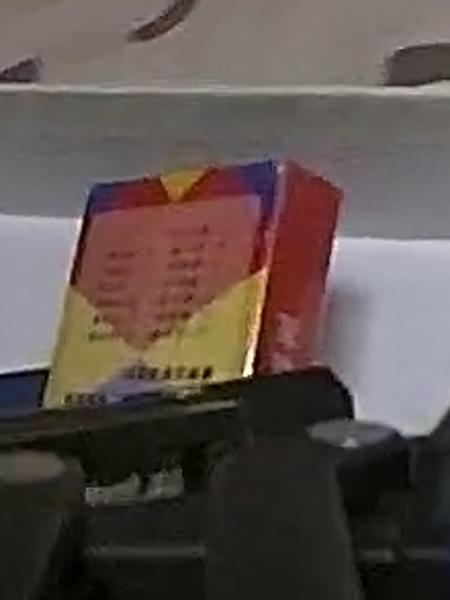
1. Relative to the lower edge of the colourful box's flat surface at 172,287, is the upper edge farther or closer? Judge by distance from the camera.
farther
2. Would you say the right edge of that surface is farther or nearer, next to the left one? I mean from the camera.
nearer
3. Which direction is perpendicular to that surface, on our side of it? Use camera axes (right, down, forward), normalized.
[-0.60, -0.37, -0.71]
